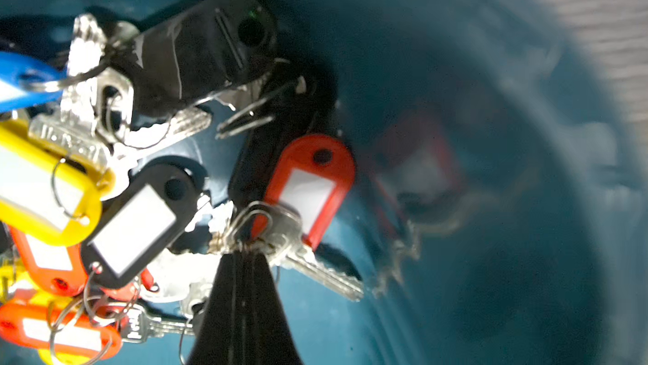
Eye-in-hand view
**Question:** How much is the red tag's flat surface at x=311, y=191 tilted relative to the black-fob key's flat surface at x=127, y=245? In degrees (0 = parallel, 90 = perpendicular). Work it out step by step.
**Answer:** Normal (right, down, forward): (0.15, 0.56, -0.82)
Other normal: (0.17, 0.54, -0.83)
Result: 2°

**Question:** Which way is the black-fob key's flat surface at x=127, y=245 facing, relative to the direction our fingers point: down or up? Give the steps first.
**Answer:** Normal (right, down, forward): (0.17, 0.54, -0.83)
Fingers: (-0.17, -0.66, 0.73)
Result: up

